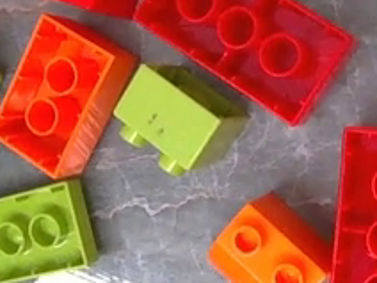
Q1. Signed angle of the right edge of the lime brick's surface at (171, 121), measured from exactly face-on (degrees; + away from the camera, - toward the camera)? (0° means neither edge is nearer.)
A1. -22

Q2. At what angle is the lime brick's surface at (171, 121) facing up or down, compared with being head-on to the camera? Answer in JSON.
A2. {"direction": "down", "degrees": 3}

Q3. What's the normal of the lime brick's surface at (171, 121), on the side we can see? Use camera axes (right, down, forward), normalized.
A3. x=-0.35, y=0.08, z=-0.93

